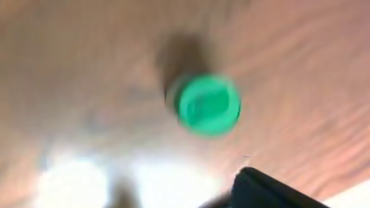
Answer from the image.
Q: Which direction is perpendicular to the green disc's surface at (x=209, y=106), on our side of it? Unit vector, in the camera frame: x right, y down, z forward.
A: (0.23, 0.08, -0.97)
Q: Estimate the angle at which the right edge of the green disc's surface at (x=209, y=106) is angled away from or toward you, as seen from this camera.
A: Away by 17 degrees
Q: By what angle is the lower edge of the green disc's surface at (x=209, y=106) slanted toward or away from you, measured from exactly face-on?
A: Away by 5 degrees
